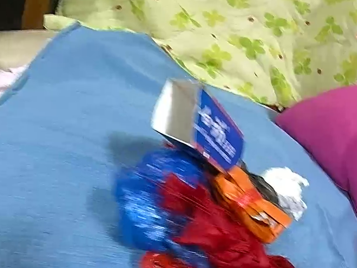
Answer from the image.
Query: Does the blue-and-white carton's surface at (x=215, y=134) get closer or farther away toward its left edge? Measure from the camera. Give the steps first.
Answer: Normal (right, down, forward): [0.76, -0.06, -0.64]
Result: Closer.
